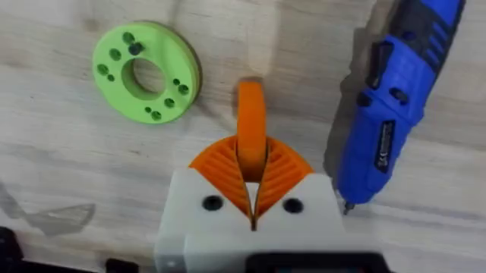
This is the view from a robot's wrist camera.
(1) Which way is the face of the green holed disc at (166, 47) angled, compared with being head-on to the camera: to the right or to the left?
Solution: left
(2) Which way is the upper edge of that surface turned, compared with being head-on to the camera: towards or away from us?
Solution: towards
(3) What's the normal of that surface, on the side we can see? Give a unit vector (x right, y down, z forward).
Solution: (-0.08, 0.51, -0.85)
